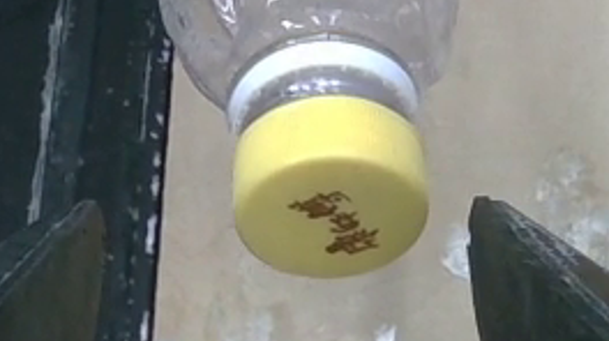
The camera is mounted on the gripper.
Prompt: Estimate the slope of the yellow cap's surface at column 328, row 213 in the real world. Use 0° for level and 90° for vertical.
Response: 62 deg

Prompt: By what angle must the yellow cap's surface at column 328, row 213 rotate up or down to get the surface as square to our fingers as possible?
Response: turn it down by 9 deg

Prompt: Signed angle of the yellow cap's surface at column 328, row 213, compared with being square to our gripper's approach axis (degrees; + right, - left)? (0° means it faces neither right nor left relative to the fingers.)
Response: 2

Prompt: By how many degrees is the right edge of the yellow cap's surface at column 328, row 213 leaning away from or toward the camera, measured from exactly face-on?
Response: away from the camera by 5 deg

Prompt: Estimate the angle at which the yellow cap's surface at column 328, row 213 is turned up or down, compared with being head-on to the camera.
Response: down by 47 deg

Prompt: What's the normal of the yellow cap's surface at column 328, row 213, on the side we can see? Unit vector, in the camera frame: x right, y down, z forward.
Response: [0.04, 0.70, -0.71]

